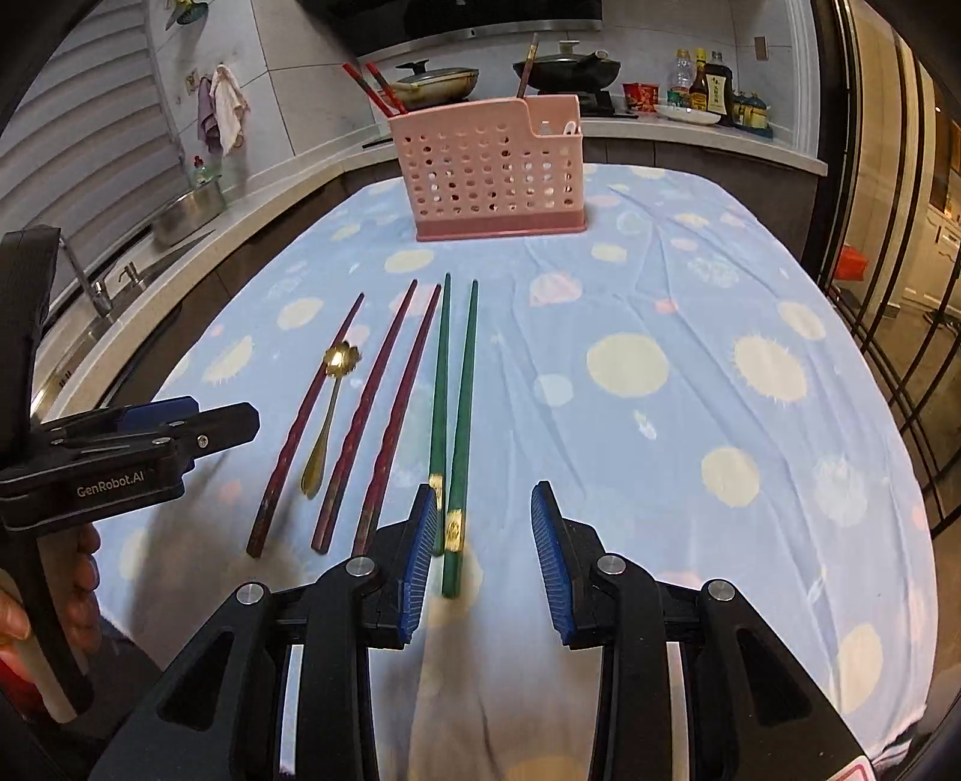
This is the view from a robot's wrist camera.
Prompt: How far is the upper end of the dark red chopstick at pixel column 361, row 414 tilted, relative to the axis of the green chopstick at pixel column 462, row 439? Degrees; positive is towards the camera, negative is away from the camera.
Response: 2

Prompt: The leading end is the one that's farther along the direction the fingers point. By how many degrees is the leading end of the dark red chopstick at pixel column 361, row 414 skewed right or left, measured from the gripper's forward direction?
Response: Right by 6 deg.

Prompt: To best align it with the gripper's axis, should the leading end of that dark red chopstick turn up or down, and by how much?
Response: Turn it down by 35 deg.

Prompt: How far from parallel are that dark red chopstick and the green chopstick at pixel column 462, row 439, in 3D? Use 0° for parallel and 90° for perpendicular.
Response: 3 deg.

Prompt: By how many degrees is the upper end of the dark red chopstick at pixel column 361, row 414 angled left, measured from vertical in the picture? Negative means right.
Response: -20

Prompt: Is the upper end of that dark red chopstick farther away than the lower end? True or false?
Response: True.

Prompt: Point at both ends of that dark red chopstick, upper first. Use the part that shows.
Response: column 415, row 280 and column 318, row 552

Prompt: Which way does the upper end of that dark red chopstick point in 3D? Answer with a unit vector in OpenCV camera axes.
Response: x=0.09, y=-0.73, z=0.67

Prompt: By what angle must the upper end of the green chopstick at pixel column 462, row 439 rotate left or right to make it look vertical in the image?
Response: Turn it left by 5 deg.

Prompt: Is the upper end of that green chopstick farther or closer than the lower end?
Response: Farther.

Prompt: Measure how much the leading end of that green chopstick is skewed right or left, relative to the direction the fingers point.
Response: Right by 2 deg.

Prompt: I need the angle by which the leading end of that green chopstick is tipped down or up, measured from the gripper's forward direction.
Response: Up by 34 deg.

